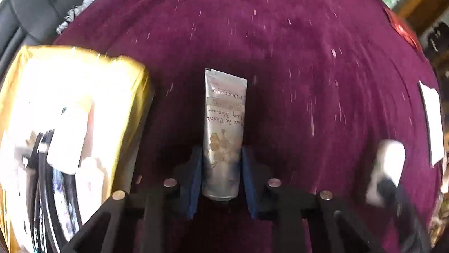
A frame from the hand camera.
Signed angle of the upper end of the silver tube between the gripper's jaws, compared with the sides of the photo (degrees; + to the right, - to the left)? 1
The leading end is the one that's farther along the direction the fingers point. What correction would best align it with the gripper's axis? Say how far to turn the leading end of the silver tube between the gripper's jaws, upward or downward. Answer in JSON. {"turn": "down", "degrees": 55}
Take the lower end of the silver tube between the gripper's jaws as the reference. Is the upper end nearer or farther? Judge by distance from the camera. farther
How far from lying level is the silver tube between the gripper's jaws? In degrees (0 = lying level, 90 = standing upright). 2 deg
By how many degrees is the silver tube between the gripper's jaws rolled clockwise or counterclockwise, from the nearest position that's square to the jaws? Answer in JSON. {"direction": "CW", "degrees": 1}
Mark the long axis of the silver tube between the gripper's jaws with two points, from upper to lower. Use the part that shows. (224, 69) and (222, 200)
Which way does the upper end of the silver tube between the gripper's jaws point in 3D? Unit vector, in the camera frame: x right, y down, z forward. x=0.01, y=-0.98, z=0.22
